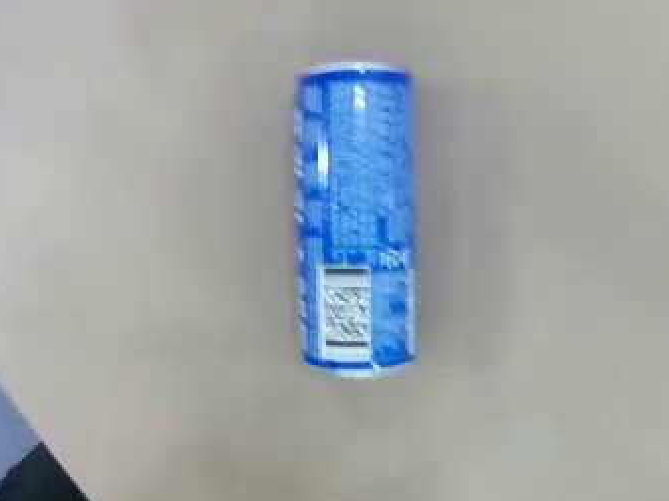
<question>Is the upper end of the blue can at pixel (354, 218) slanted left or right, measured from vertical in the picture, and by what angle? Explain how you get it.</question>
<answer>Ends: upper (356, 62); lower (356, 374)
Result: 0°</answer>
